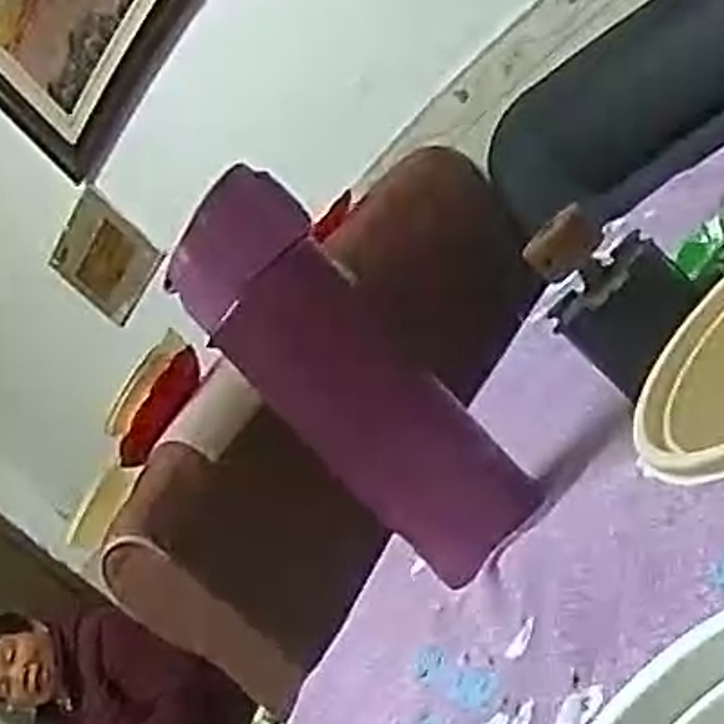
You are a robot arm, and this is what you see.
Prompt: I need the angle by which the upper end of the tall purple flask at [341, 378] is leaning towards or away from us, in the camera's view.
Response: 0°.

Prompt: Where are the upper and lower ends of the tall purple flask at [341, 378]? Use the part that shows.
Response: [190, 206] and [501, 549]

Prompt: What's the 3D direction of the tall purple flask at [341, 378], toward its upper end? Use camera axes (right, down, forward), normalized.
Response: (-0.69, -0.72, 0.00)

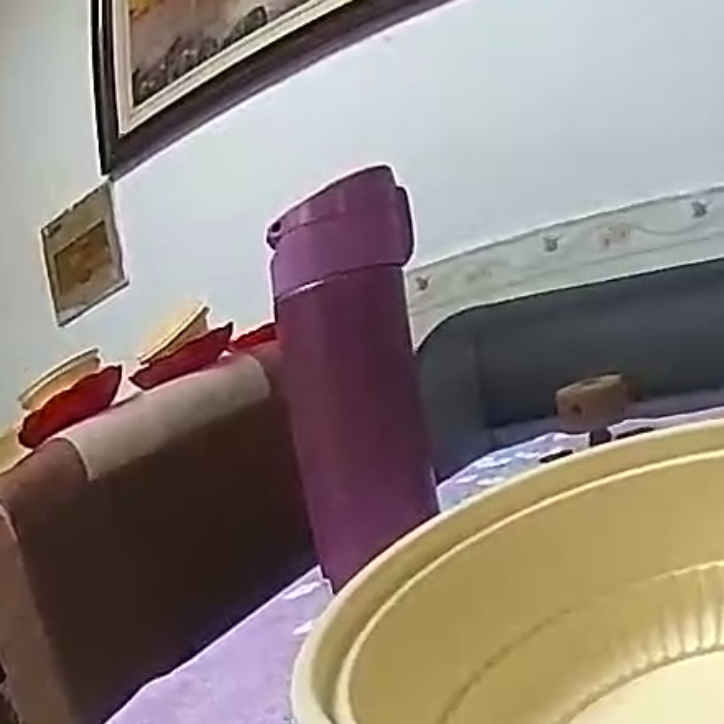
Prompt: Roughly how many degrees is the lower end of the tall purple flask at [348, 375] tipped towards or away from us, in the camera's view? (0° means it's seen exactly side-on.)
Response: Towards by 3°.

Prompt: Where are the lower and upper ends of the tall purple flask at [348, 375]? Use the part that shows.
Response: [382, 575] and [331, 175]

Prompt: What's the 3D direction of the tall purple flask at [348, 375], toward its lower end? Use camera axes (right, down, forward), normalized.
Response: (0.19, 0.98, -0.07)

